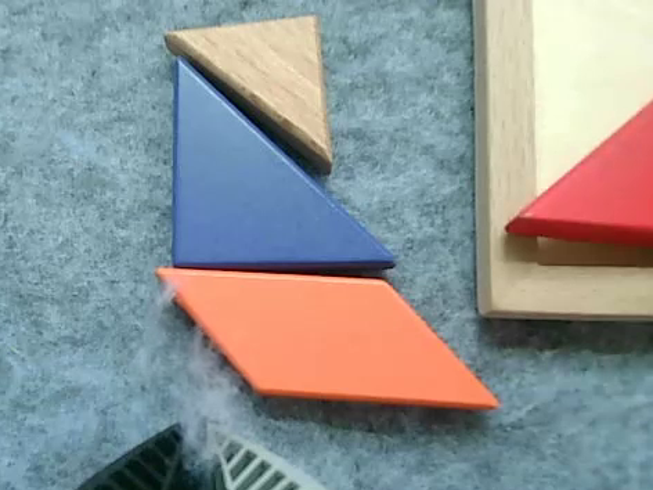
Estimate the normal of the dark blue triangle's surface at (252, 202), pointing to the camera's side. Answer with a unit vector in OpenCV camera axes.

[0.07, -0.24, -0.97]

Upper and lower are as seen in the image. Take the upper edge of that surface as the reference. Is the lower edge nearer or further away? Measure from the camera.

Nearer.

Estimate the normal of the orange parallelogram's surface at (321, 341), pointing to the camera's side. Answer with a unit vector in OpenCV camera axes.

[0.09, -0.28, -0.96]

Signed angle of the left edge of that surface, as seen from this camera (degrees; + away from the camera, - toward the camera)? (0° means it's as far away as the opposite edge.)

-5

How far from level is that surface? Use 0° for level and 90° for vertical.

1°.

